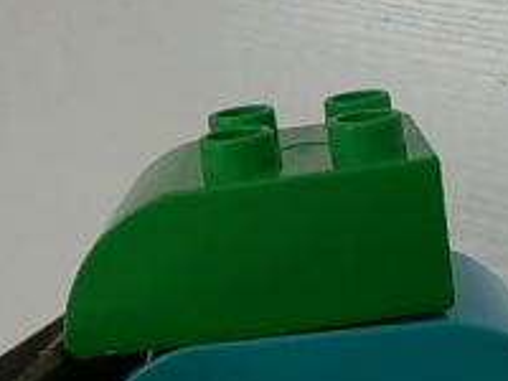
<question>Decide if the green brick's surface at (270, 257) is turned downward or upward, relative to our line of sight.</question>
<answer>Downward.</answer>
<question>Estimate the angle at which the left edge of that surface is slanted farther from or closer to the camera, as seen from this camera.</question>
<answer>1° farther from the camera.</answer>
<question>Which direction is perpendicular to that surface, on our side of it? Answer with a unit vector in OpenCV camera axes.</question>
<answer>[-0.04, 0.21, -0.98]</answer>
